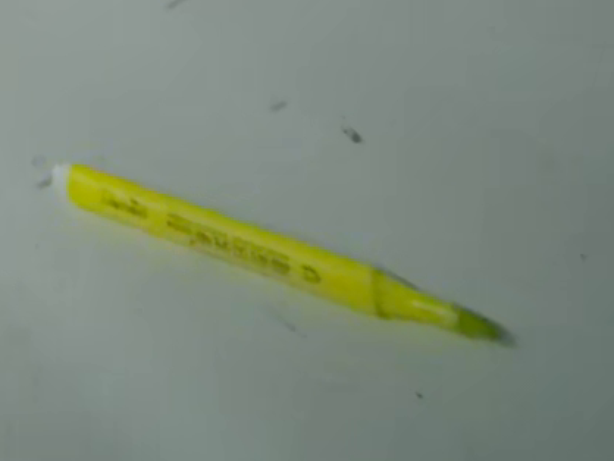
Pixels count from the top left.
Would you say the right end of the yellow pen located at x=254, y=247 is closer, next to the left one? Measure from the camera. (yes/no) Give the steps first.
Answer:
Ends: right x=506, y=338; left x=54, y=176
Axis, left to right (right, down, forward): (0.96, 0.18, -0.19)
Result: yes
